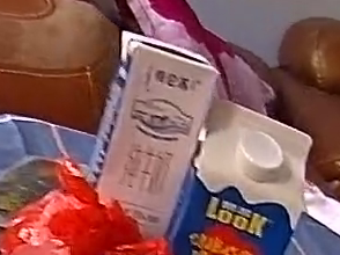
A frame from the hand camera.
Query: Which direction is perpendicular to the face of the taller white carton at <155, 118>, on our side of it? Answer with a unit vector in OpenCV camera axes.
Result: (0.20, 0.32, -0.93)
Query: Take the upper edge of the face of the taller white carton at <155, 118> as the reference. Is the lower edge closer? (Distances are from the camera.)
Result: Nope.
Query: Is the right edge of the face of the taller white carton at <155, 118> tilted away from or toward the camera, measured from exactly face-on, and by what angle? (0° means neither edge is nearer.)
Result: 11° away.
